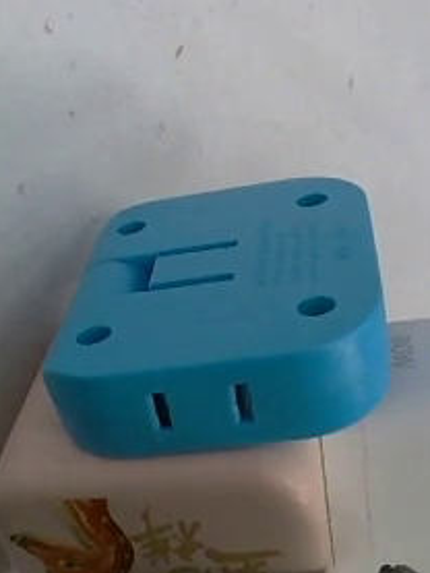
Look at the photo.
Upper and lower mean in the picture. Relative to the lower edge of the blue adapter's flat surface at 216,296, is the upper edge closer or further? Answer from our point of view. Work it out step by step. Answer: Normal (right, down, forward): (-0.17, -0.88, -0.45)
Result: Further
